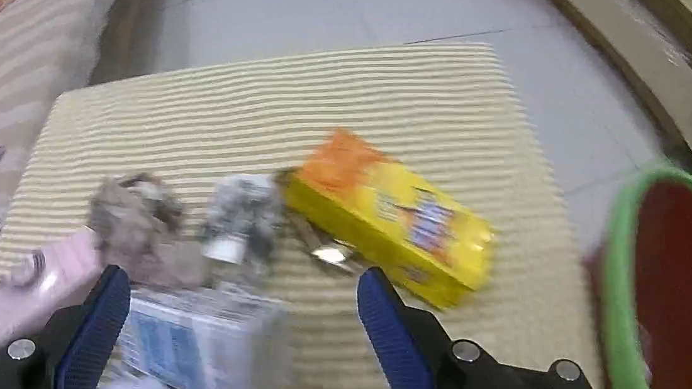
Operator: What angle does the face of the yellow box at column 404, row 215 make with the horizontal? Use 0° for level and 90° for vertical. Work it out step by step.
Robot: Normal (right, down, forward): [0.27, -0.51, -0.82]
Up: [-0.01, -0.52, -0.85]
Result: 16°
